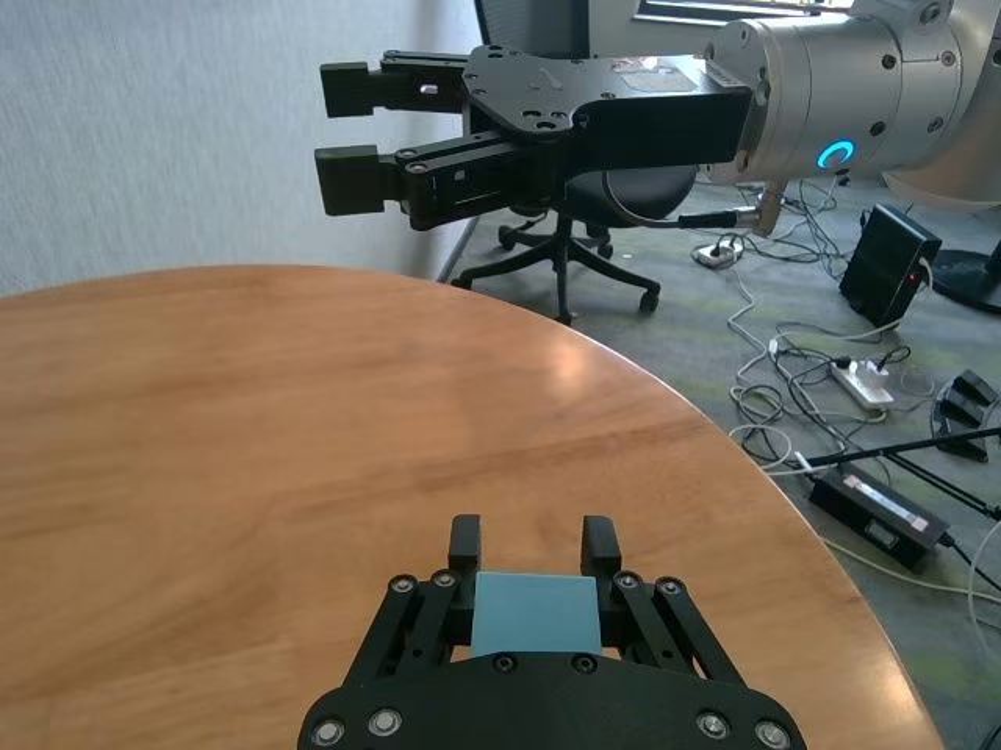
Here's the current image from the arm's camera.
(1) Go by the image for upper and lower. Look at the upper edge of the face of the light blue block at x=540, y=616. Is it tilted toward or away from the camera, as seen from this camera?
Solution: Away from the camera.
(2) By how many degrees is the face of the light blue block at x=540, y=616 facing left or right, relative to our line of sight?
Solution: Right by 3°.
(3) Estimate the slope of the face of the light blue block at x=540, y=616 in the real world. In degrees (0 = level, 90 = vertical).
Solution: 4°.
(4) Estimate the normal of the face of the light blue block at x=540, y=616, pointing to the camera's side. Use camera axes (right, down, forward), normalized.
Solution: x=0.00, y=-0.81, z=-0.59
